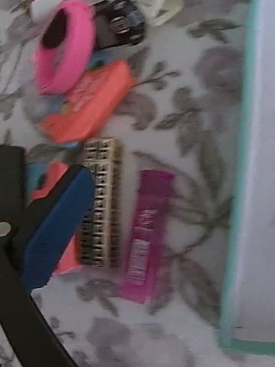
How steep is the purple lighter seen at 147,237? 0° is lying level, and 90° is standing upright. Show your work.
Ends: upper 159,170; lower 137,303
Axis, lower to upper (right, down, forward): (0.20, -0.97, 0.12)
Up: (-0.35, -0.16, -0.92)
Result: 2°
